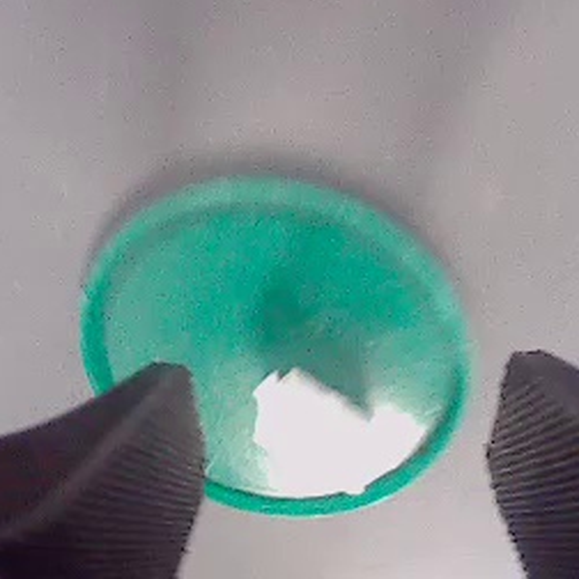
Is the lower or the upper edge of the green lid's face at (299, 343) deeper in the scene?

The lower edge.

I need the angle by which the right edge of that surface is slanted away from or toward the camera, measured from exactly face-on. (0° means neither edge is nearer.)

Toward the camera by 4 deg.

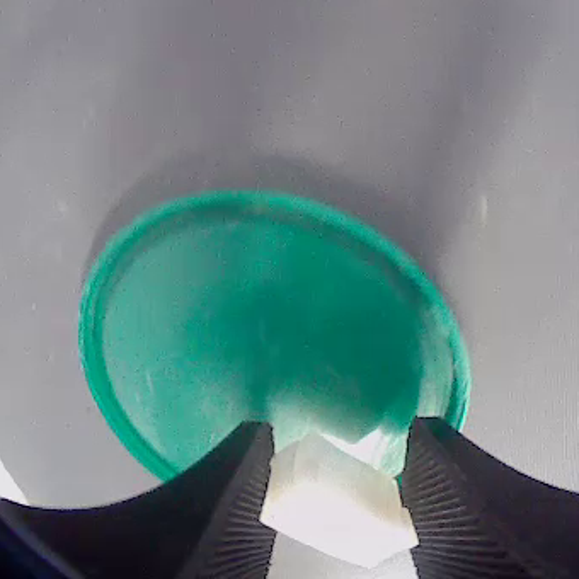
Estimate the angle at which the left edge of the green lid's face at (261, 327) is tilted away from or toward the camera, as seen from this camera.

Away from the camera by 10 deg.

